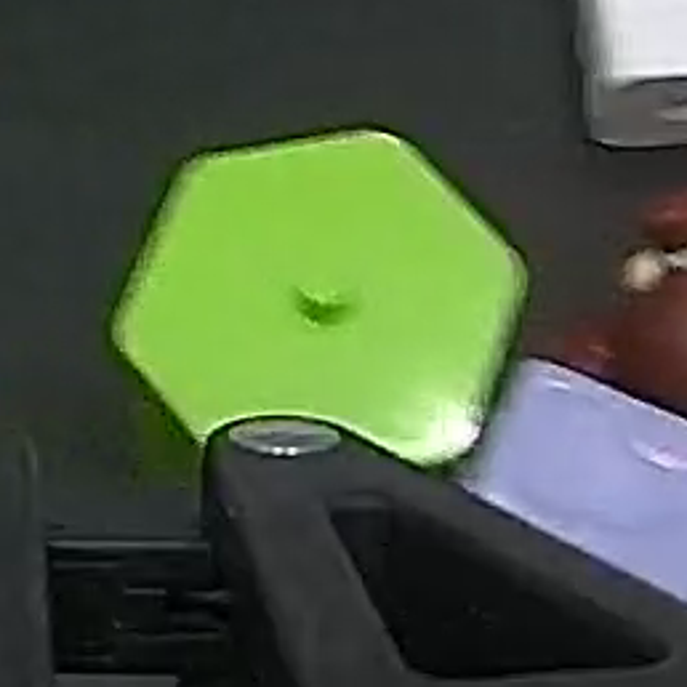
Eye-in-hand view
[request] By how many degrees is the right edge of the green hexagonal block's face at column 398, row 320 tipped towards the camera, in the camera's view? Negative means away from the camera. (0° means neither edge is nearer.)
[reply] -6
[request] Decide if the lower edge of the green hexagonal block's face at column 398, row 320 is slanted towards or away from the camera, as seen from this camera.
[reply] towards
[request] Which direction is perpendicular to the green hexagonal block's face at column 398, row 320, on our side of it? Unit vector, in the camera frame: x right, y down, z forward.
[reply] x=0.08, y=-0.41, z=-0.91
